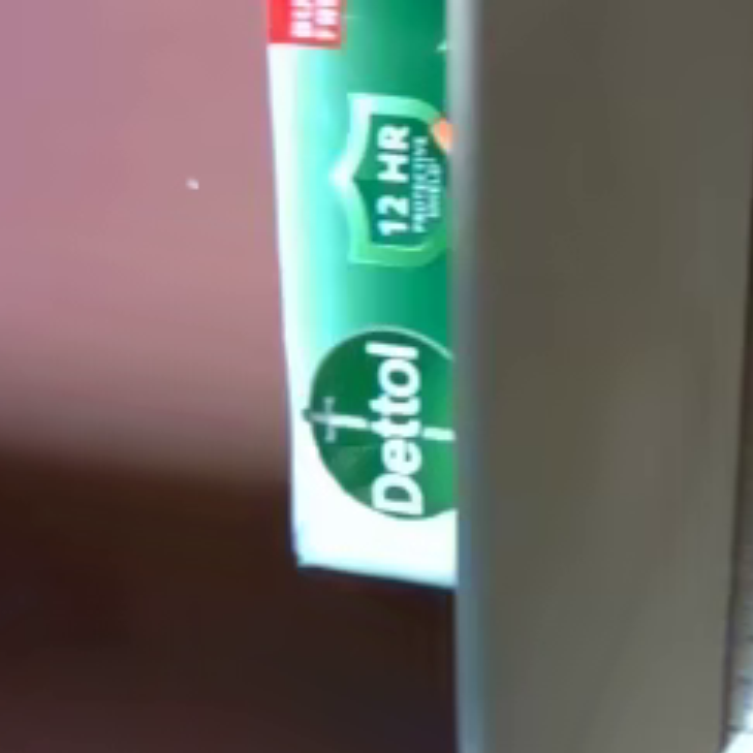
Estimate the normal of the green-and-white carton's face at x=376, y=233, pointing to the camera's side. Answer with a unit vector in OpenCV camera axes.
[-0.57, 0.14, -0.81]

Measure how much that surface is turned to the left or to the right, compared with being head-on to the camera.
Left by 34 degrees.

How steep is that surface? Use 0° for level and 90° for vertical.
4 degrees.

